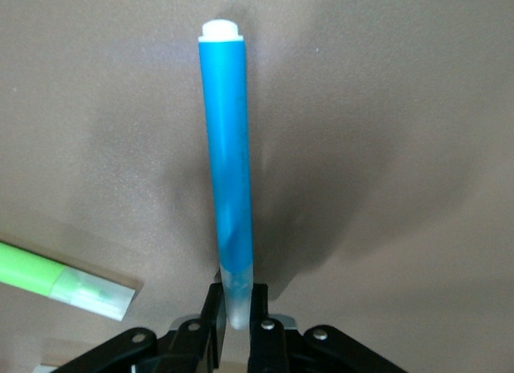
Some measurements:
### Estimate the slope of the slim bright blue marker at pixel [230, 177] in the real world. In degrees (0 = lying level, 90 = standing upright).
6 degrees

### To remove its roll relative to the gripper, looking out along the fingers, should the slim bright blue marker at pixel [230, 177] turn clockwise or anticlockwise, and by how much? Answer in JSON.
{"turn": "none", "degrees": 0}

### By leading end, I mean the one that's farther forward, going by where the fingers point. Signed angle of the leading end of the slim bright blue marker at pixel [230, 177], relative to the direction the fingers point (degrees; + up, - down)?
-66

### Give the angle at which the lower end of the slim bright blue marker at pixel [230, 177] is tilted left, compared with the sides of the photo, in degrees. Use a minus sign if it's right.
-4

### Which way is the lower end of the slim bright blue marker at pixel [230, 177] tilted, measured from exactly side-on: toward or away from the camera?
away

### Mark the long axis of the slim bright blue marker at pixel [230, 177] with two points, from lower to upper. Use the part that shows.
[241, 329] and [220, 19]

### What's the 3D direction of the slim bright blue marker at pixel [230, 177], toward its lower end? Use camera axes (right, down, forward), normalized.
(0.02, 0.87, 0.50)

